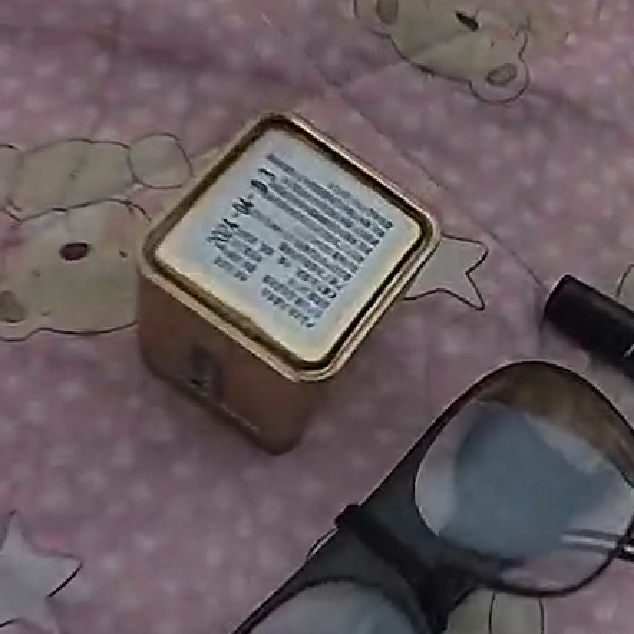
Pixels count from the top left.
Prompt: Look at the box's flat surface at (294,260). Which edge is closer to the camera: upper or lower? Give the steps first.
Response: Normal (right, down, forward): (0.17, -0.37, -0.91)
Result: Lower

